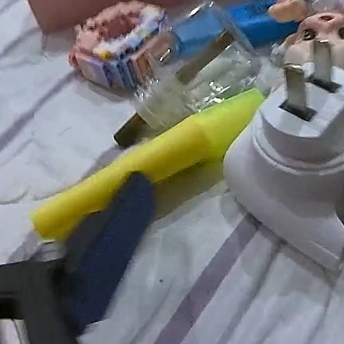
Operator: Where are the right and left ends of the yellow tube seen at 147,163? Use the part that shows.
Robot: 264,100 and 32,224
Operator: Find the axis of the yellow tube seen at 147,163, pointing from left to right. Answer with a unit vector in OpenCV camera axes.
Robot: x=0.87, y=-0.49, z=0.08
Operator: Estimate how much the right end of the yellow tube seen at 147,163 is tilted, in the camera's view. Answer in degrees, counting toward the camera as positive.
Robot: -2
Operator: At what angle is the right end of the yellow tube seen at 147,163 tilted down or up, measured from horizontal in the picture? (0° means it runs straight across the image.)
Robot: 28° up
